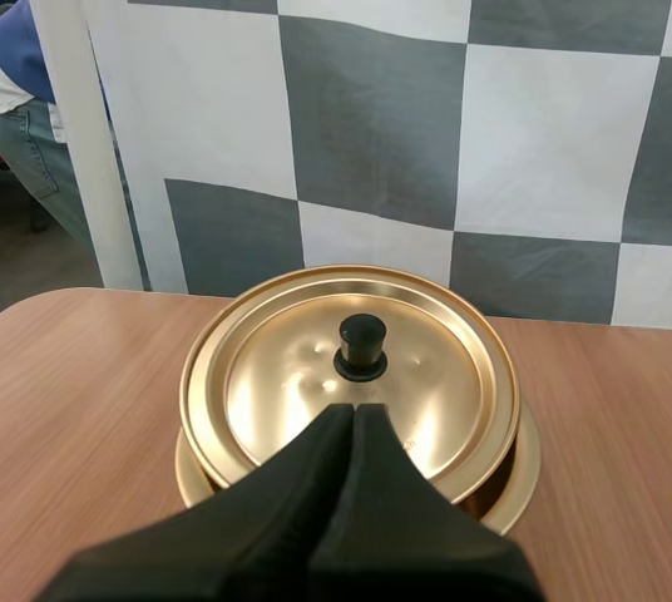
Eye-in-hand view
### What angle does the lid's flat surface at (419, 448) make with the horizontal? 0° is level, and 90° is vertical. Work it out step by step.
Normal (right, down, forward): [0.04, -0.79, -0.62]
Up: [-0.02, -0.87, -0.49]
Result: 9 degrees

